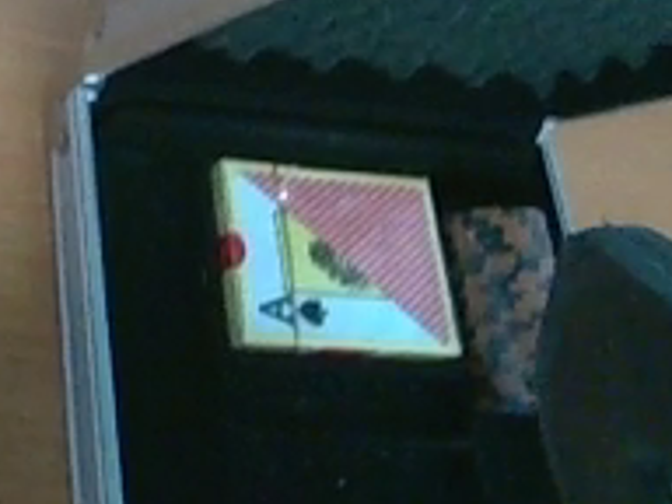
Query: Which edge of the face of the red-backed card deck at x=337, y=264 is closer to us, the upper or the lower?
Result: The lower edge
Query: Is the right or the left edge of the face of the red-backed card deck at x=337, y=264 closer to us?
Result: The left edge
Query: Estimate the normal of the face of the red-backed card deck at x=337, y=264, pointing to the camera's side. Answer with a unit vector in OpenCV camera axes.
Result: x=0.55, y=-0.25, z=-0.80
